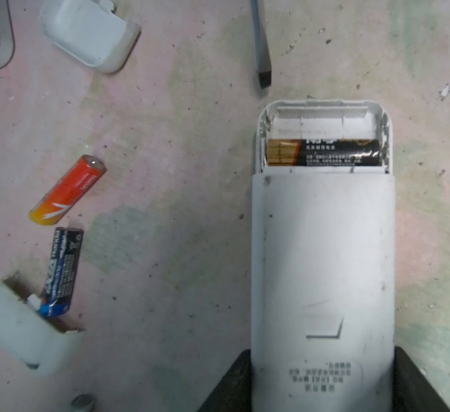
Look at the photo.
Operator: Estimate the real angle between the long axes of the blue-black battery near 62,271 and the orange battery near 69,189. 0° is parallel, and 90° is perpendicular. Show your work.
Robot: Ends: upper 70,228; lower 54,316
Axis, lower to upper (right, down, forward): [0.19, -0.98, 0.01]
Other ends: upper 96,158; lower 40,224
Other axis, lower to upper: [0.66, -0.68, -0.34]
Result: 38 deg
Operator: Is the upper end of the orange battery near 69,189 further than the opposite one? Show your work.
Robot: Ends: upper 96,158; lower 40,224
Axis, lower to upper (right, down, forward): [0.66, -0.68, -0.34]
Result: No
